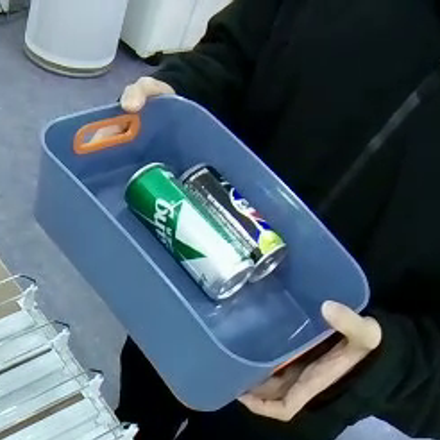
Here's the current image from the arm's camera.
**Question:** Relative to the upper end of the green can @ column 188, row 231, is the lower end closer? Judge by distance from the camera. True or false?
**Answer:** true

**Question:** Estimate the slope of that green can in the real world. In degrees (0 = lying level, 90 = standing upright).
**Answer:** 1 degree

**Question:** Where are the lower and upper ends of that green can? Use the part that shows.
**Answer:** column 240, row 288 and column 133, row 176

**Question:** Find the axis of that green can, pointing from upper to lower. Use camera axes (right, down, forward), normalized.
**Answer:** (0.67, 0.69, -0.28)

